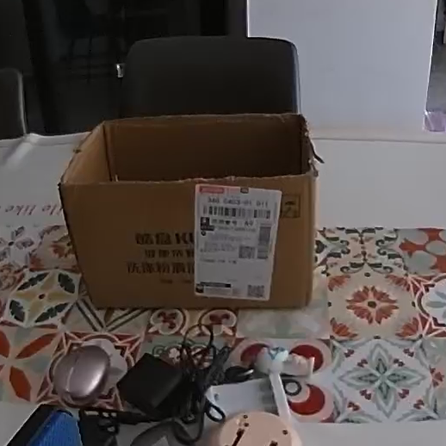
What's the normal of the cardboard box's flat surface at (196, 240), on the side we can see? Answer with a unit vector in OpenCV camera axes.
[-0.06, 0.57, -0.82]

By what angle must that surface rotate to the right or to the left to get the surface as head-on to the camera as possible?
turn it 7 deg right

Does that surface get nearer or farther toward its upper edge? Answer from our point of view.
nearer

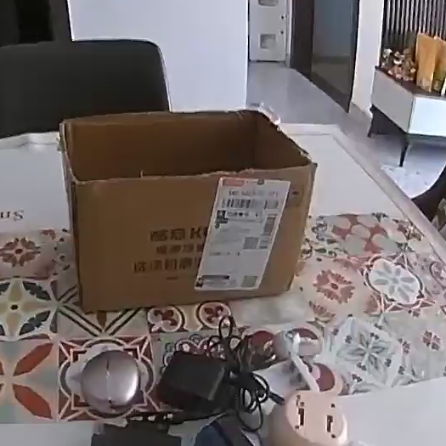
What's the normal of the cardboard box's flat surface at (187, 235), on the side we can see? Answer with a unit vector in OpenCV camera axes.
[0.31, 0.55, -0.77]

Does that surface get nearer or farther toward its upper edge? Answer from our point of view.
nearer

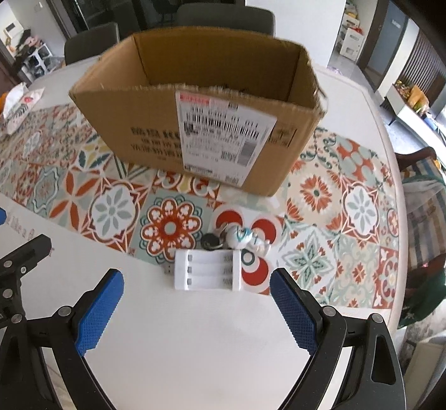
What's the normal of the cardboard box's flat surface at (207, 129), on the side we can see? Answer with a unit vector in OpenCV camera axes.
[-0.27, 0.90, -0.33]

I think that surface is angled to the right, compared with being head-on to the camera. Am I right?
no

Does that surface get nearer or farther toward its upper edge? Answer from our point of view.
nearer

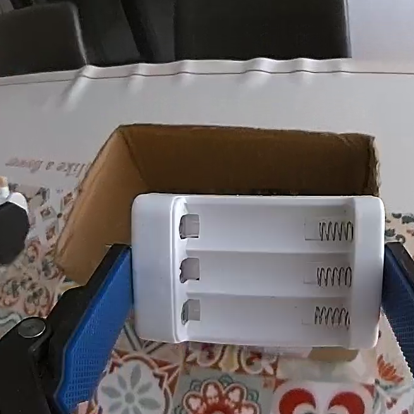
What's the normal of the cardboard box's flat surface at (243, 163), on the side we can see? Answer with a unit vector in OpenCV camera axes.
[-0.27, 0.81, -0.52]

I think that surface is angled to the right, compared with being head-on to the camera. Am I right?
no

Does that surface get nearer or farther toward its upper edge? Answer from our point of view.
nearer

